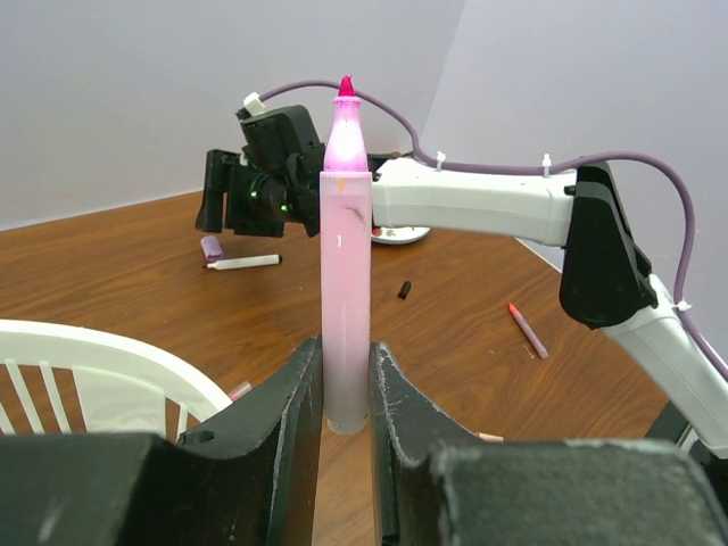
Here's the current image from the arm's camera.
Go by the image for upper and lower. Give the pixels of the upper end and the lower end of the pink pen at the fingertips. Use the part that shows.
x=346, y=76 and x=345, y=434

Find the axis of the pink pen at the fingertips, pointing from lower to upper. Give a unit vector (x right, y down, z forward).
x=0.01, y=-0.98, z=-0.19

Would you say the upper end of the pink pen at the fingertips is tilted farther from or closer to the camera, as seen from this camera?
closer

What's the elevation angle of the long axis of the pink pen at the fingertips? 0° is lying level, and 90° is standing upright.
57°

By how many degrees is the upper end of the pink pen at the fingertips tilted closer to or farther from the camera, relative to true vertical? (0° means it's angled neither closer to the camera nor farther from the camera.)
farther by 30°

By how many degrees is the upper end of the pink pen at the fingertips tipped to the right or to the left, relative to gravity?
left by 17°

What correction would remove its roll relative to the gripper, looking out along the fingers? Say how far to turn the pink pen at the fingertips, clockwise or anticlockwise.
0°

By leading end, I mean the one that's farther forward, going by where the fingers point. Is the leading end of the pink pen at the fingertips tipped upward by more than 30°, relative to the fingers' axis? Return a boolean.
true

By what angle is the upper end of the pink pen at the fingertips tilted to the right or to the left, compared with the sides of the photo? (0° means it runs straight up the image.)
0°

